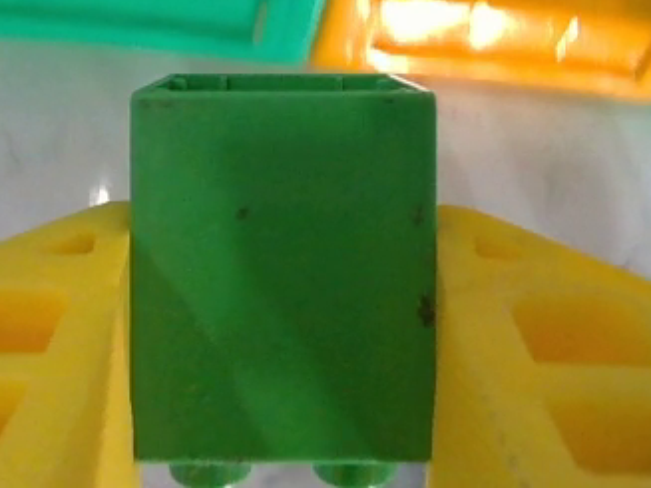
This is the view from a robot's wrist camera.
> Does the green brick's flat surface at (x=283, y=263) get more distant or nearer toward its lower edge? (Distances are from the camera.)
more distant
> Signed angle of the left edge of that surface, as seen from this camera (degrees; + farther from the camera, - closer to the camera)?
-3
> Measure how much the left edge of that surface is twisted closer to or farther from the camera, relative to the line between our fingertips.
closer by 3°
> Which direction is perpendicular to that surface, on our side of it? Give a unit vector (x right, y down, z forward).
x=0.10, y=0.22, z=-0.97
